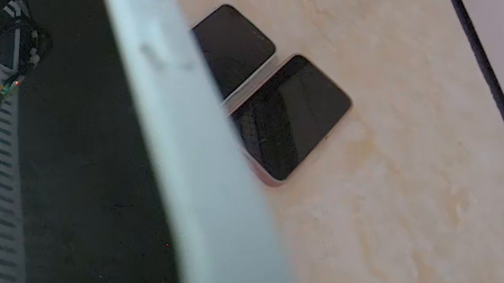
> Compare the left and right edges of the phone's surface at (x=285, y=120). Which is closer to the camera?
left
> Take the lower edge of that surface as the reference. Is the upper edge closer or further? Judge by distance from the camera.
further
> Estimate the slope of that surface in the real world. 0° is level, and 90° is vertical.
1 degree
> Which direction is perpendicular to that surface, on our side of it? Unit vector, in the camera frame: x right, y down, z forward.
(0.57, -0.47, -0.68)
